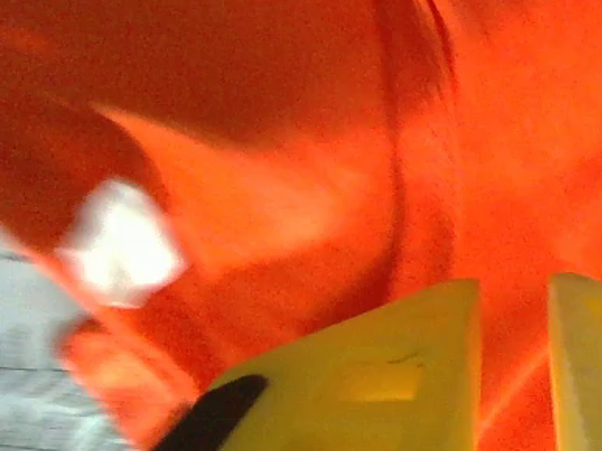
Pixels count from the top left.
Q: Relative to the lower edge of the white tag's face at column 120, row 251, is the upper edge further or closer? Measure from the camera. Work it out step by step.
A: Normal (right, down, forward): (0.08, 0.40, -0.91)
Result: Closer.
